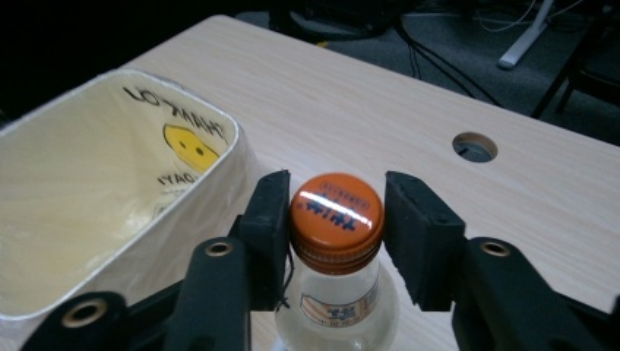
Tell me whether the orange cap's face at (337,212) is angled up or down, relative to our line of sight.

Up.

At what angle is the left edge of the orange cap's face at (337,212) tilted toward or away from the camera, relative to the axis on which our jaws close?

2 degrees away from the camera.

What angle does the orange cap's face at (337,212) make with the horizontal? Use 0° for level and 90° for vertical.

4 degrees.

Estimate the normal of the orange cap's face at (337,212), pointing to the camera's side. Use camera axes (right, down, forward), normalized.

[-0.02, -0.65, -0.76]

